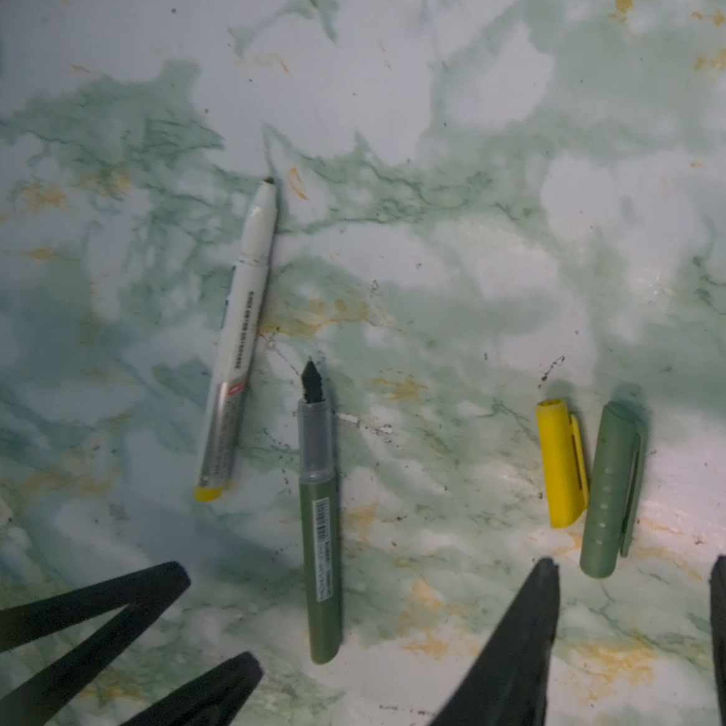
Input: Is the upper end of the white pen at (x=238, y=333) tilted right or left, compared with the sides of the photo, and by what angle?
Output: Right by 11°.
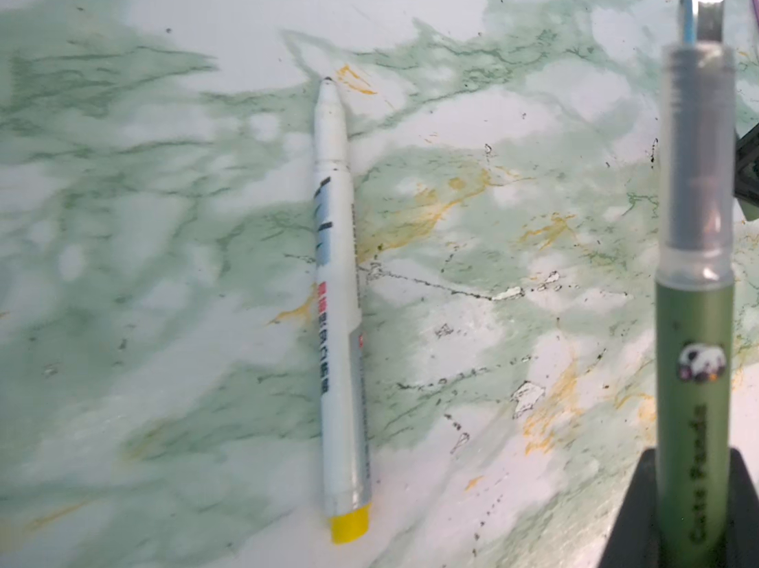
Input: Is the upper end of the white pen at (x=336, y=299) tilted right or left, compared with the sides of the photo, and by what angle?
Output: Left by 3°.
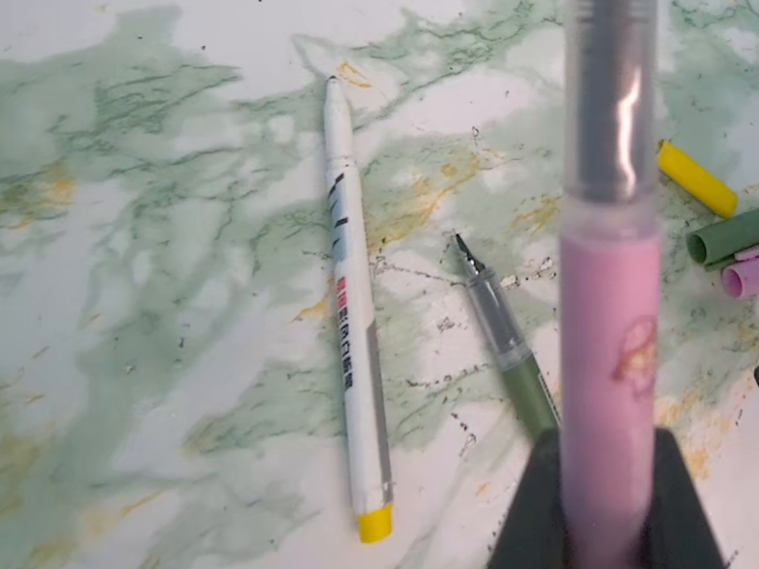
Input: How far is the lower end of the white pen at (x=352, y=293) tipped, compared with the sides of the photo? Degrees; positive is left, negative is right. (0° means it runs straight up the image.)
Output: -5
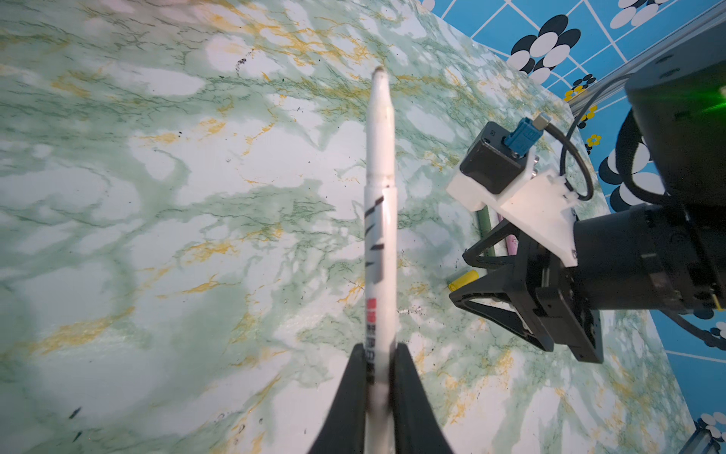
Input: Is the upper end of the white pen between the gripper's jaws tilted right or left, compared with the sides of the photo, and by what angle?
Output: 0°.
